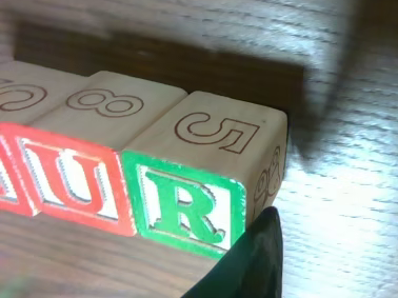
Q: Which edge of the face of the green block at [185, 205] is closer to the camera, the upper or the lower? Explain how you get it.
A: Normal (right, down, forward): (-0.48, 0.51, -0.71)
Result: Upper
